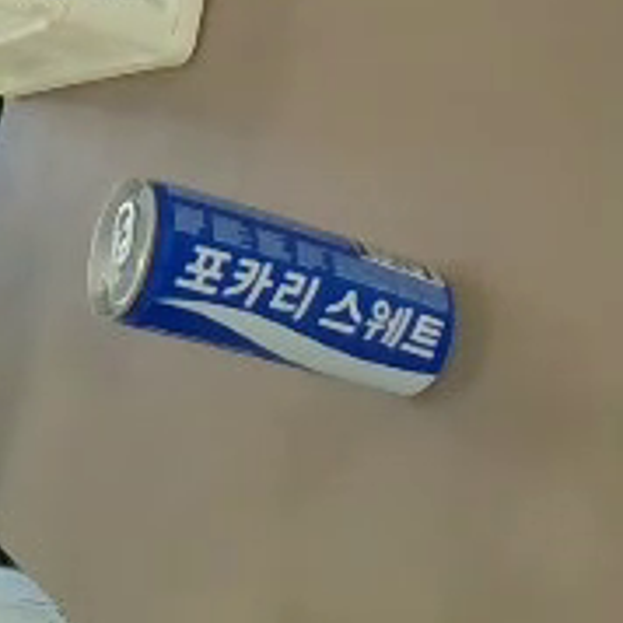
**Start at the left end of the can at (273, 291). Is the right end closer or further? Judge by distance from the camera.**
Further

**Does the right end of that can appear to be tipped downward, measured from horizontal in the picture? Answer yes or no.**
Yes

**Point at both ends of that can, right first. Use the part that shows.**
(451, 348) and (93, 240)

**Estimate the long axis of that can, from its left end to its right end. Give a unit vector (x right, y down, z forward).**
(0.85, 0.24, 0.47)

